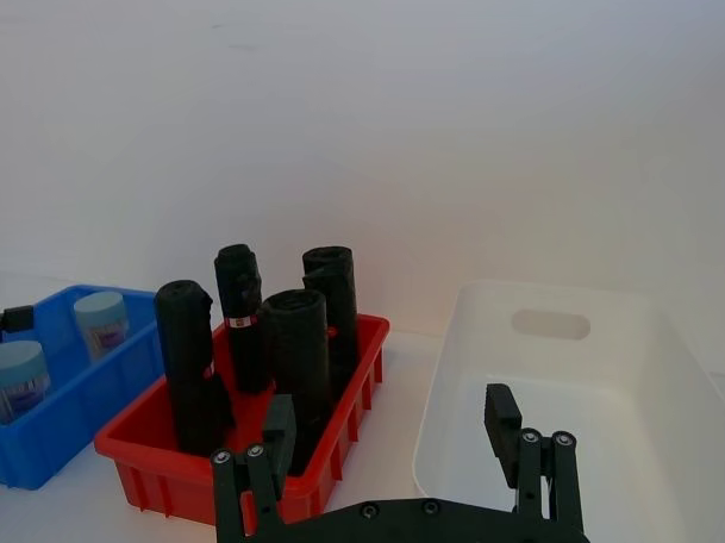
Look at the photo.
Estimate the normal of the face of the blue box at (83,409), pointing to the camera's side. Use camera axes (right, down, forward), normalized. x=0.96, y=0.18, z=-0.21
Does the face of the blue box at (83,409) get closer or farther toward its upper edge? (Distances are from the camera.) Closer
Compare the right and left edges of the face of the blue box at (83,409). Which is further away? The right edge
